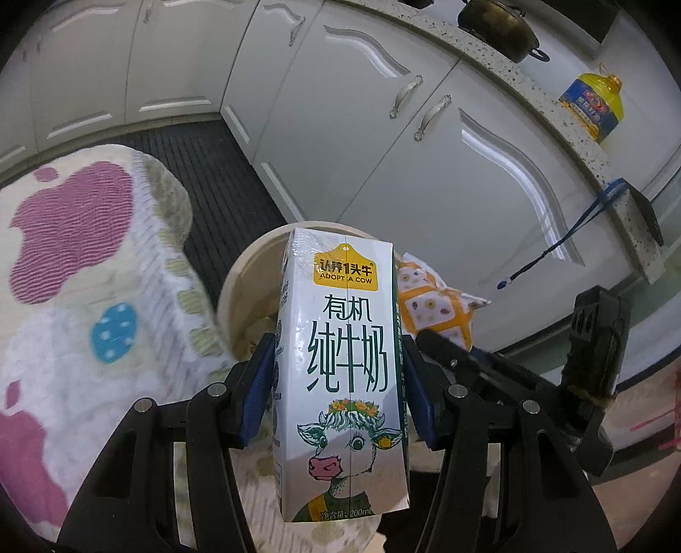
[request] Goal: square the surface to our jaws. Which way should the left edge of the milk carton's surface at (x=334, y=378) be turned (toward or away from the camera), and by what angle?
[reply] Turn it away from the camera by 10°
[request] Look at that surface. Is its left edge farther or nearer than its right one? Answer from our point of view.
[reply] Nearer
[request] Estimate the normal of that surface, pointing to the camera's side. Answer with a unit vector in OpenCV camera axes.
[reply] (0.20, -0.46, -0.86)
